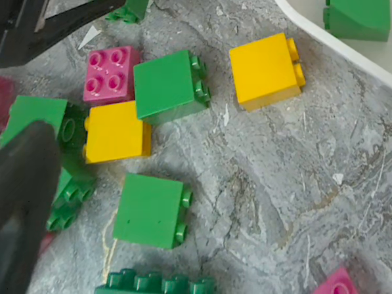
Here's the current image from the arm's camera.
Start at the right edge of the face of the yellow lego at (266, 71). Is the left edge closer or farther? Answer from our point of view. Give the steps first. Normal (right, down, forward): [-0.31, -0.07, -0.95]
Result: farther
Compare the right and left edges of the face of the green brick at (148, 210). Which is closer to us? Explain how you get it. Normal (right, down, forward): [-0.31, -0.09, -0.95]
Result: right
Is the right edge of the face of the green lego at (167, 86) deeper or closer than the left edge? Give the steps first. Normal (right, down, forward): [-0.32, -0.09, -0.94]
Result: closer
